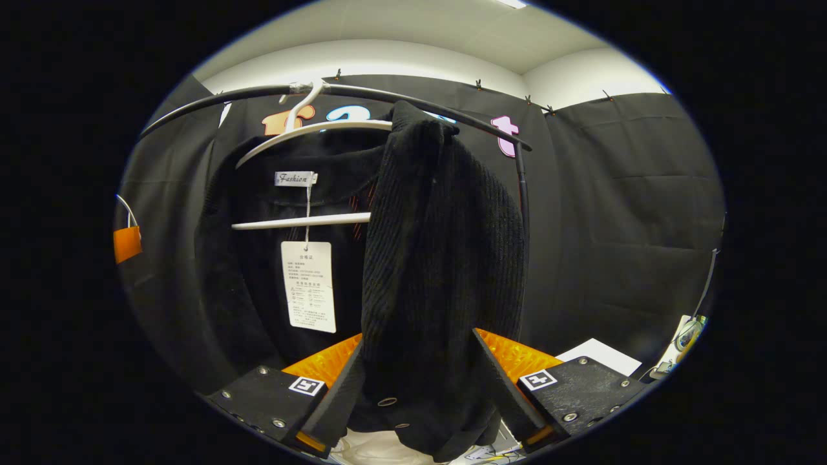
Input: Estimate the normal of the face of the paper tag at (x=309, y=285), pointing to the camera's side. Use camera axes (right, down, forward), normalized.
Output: x=0.00, y=0.02, z=-1.00
